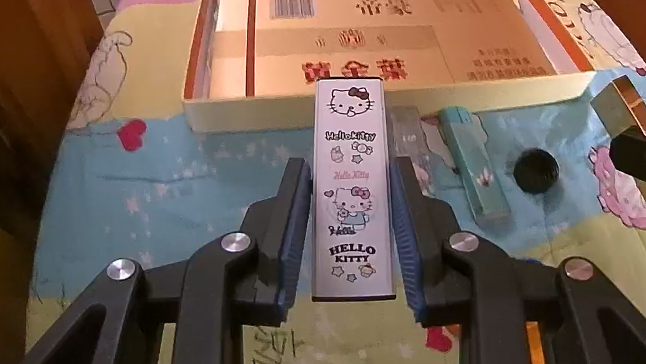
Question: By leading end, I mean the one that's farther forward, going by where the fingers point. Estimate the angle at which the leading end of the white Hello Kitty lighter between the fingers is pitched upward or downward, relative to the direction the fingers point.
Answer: upward by 38°

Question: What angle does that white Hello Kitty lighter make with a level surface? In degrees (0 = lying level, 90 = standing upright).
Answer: 8°

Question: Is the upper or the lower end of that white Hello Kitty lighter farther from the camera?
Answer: the upper end

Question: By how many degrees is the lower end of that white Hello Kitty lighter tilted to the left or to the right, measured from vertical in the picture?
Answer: to the right by 3°

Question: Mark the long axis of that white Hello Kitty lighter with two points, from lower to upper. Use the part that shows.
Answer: (357, 300) and (347, 77)

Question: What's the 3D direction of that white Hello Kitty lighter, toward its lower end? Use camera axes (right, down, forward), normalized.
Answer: [0.01, 0.94, -0.34]

